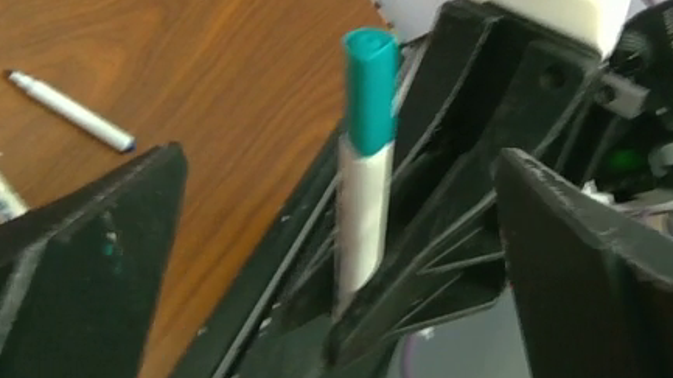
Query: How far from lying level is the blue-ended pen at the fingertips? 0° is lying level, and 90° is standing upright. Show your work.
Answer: Ends: upper (373, 28); lower (356, 308)
Axis, lower to upper (right, down, forward): [0.01, -0.68, -0.74]
Up: [0.74, -0.24, -0.63]
Result: 39°
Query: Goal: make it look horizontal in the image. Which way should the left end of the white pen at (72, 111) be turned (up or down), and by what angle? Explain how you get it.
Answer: Ends: left (6, 71); right (134, 148)
Result: turn it 31° down
